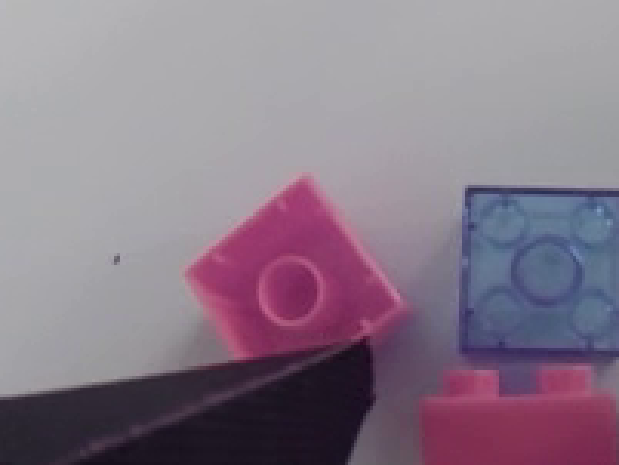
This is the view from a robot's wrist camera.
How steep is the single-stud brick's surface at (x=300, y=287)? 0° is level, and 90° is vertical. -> 9°
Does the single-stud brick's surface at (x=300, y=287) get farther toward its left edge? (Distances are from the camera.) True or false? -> true
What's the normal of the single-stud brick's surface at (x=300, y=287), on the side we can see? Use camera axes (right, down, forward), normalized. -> x=-0.44, y=-0.15, z=-0.89
